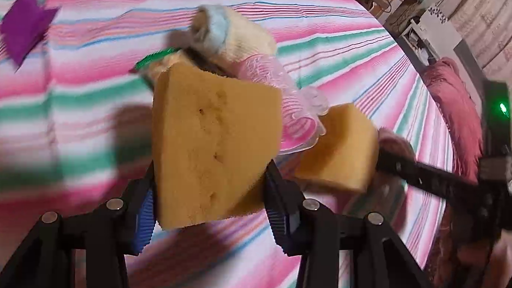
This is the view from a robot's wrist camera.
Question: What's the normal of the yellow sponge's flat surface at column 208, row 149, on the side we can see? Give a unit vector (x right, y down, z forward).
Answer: [0.52, 0.05, -0.85]

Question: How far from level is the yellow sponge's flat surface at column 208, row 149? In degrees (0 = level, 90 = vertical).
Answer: 26°

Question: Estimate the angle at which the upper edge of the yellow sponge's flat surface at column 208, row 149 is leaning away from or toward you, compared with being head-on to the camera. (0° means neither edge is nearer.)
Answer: 5° toward

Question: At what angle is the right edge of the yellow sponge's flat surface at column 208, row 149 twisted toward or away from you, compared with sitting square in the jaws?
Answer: 20° away

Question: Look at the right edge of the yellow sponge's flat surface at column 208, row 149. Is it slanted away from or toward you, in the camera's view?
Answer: away

